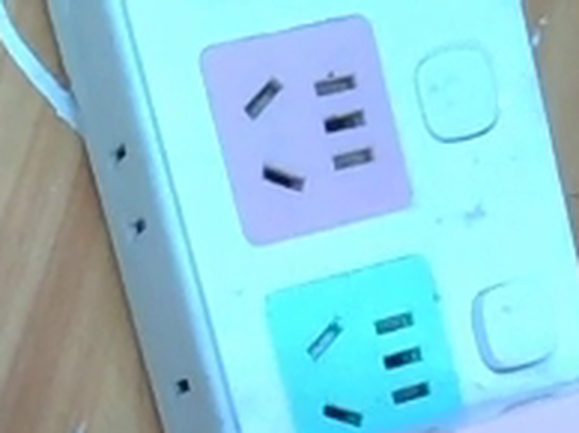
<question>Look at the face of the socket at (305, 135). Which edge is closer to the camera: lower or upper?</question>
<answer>The lower edge.</answer>
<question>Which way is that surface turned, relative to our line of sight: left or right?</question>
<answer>Right.</answer>
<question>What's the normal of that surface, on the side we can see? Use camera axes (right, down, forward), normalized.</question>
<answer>(0.44, -0.26, -0.86)</answer>
